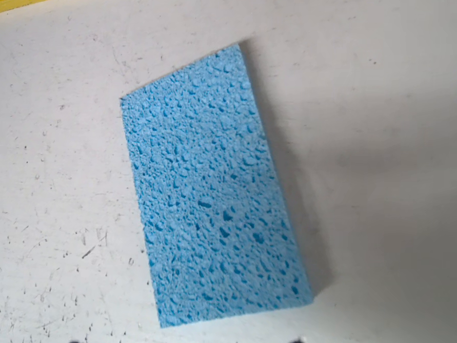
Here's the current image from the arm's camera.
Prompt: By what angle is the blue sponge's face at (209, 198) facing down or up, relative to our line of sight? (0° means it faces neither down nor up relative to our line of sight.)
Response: 4 degrees up

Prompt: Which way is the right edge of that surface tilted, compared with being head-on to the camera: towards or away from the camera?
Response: Towards the camera

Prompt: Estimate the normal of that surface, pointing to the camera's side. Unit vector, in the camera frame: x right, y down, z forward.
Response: [-0.32, -0.13, -0.94]

